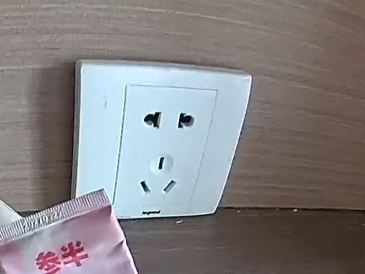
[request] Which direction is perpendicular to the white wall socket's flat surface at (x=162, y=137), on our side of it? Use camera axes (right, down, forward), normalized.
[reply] x=0.38, y=0.46, z=-0.80
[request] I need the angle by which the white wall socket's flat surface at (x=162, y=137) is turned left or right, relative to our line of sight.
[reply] right by 23 degrees
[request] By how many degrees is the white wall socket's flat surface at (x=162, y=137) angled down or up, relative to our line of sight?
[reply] down by 29 degrees
